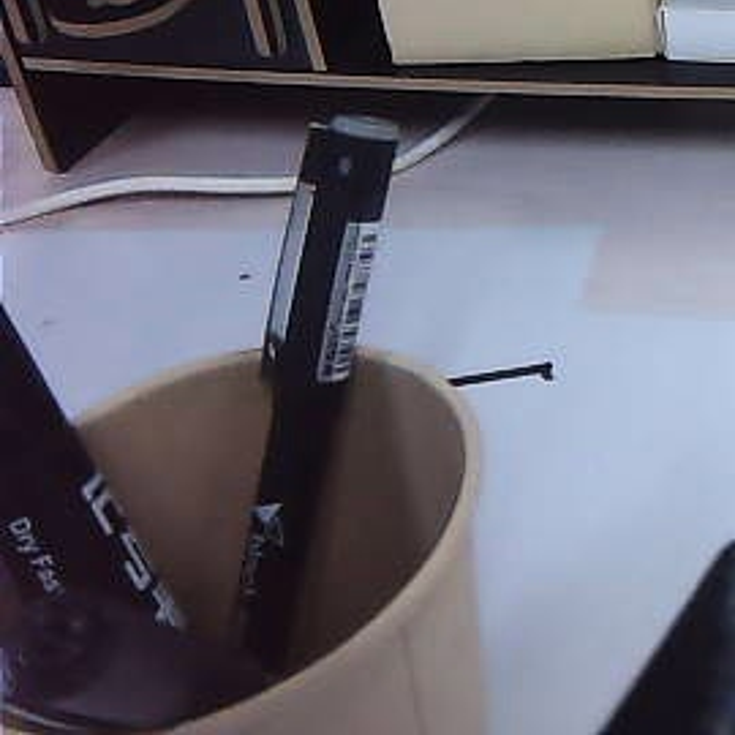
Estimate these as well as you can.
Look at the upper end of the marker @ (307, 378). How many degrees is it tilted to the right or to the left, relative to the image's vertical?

10° to the right

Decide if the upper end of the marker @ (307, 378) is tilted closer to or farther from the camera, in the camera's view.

closer to the camera

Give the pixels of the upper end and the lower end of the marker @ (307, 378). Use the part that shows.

(354, 116) and (257, 671)

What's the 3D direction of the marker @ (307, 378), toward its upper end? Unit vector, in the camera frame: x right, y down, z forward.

(0.12, -0.94, -0.31)

